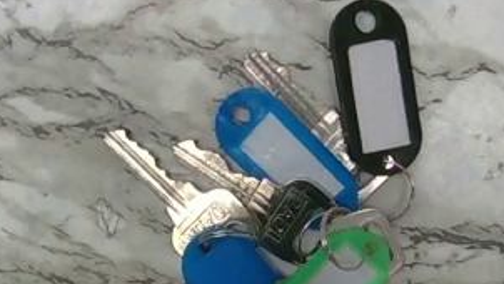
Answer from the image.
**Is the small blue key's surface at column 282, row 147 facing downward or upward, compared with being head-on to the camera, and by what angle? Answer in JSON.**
{"direction": "down", "degrees": 10}

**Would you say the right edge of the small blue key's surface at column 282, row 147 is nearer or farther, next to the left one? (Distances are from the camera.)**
nearer

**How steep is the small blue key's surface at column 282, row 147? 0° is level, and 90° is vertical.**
12 degrees

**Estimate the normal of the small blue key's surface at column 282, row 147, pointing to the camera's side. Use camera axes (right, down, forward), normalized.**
x=-0.27, y=0.16, z=-0.95

